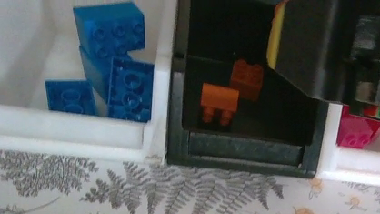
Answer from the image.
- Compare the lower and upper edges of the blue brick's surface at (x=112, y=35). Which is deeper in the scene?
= the lower edge
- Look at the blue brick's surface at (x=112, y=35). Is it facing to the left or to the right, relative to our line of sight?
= to the right
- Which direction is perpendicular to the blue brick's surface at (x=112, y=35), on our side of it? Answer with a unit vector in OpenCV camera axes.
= [0.48, 0.53, -0.70]
